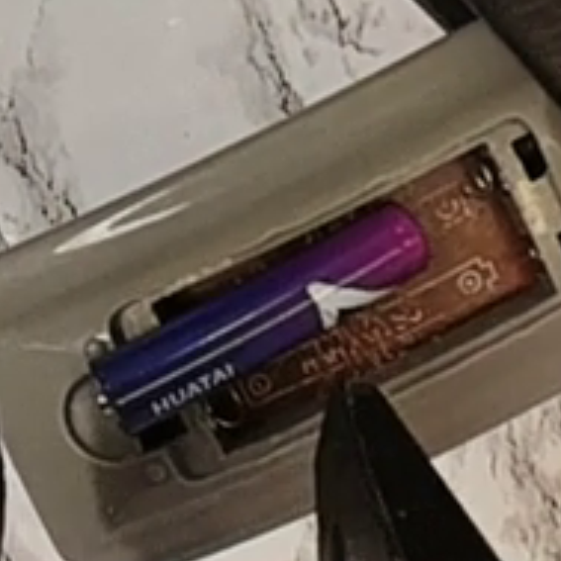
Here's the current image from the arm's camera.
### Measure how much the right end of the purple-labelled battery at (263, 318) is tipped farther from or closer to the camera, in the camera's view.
4 degrees farther

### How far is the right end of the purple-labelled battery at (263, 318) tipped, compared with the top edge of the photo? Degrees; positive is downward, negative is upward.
-29

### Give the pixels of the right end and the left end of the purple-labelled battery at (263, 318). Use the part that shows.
(420, 225) and (103, 404)

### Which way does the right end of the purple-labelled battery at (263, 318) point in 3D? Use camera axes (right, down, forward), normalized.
x=0.86, y=-0.50, z=0.11

